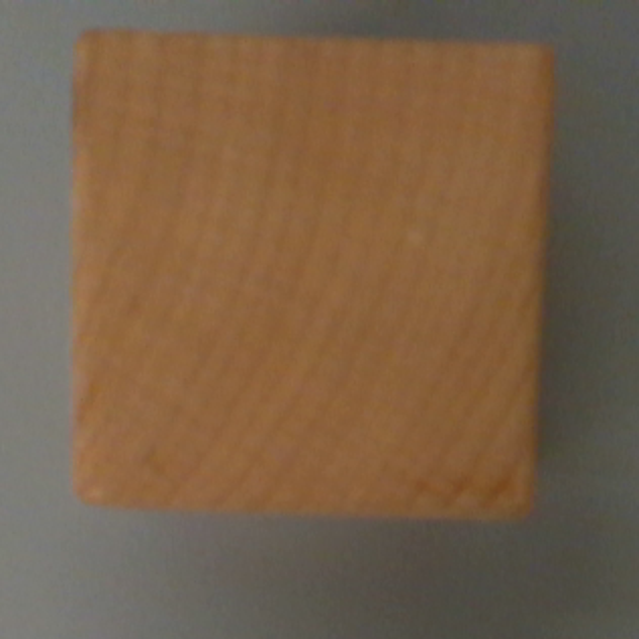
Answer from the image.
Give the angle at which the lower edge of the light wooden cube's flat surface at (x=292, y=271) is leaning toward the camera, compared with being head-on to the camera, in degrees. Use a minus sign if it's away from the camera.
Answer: 6
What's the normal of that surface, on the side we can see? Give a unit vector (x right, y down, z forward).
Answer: x=0.01, y=-0.07, z=-1.00
